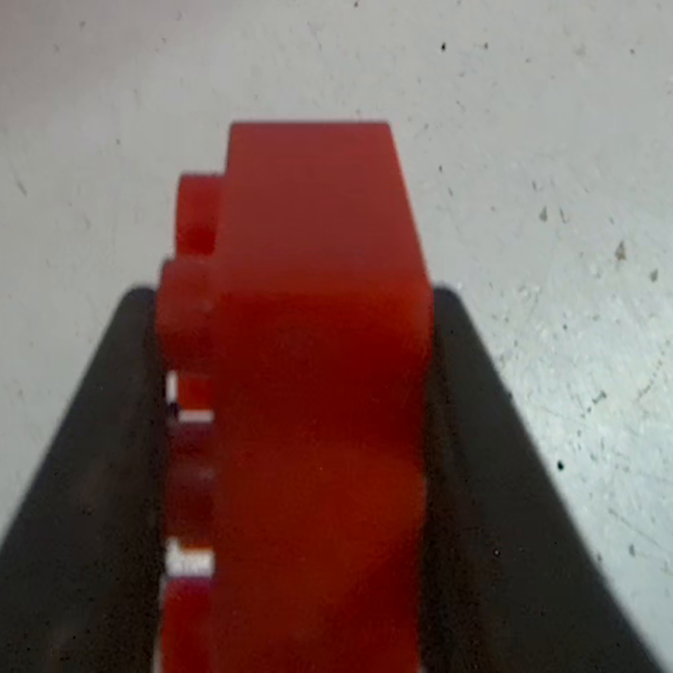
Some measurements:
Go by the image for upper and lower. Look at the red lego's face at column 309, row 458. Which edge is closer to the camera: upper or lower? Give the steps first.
Normal (right, down, forward): x=0.06, y=0.43, z=-0.90
Result: upper

